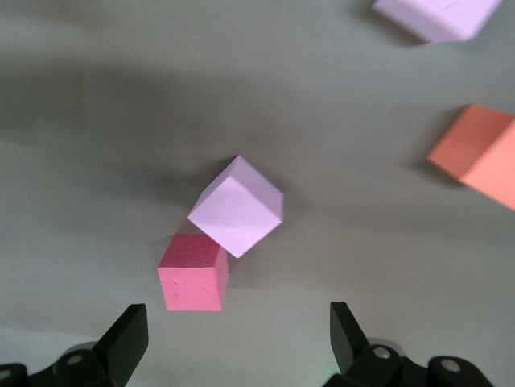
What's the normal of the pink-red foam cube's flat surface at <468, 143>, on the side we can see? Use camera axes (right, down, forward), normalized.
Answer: [-0.88, -0.44, -0.16]
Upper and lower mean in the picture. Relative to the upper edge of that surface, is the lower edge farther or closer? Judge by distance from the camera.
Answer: Closer.
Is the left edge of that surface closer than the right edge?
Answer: Nope.
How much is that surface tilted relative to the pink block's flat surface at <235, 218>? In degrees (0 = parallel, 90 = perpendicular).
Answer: 88 deg.
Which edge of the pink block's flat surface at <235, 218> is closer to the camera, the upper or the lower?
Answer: Upper.
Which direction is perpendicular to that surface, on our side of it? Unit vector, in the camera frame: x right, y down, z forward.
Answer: [-0.08, 0.43, -0.90]
